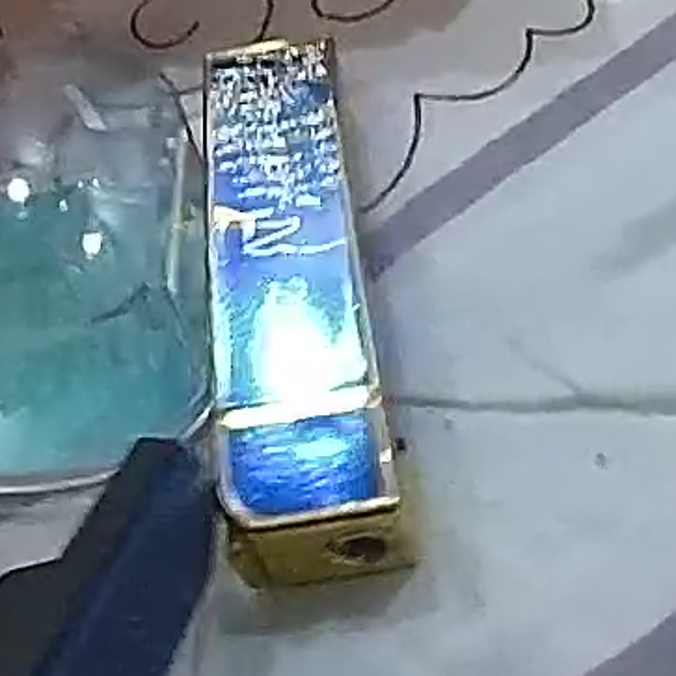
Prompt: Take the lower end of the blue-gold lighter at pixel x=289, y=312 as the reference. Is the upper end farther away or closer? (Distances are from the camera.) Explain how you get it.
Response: Ends: upper x=268, y=41; lower x=321, y=582
Axis, lower to upper (right, down, forward): (-0.10, -0.80, 0.59)
Result: farther away

